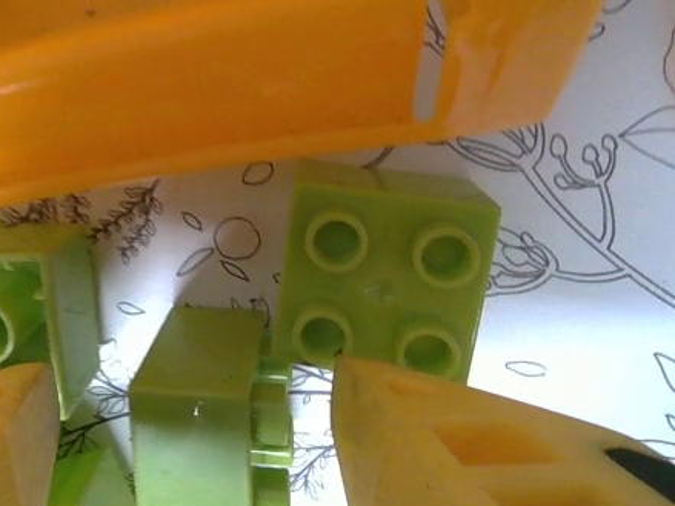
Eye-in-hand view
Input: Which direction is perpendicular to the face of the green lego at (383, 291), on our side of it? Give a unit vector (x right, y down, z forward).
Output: x=0.04, y=0.30, z=-0.95
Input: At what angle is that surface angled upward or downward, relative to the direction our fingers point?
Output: Upward by 16 deg
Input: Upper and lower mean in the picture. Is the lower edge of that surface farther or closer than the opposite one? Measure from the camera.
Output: Farther
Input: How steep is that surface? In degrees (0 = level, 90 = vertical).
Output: 5 deg
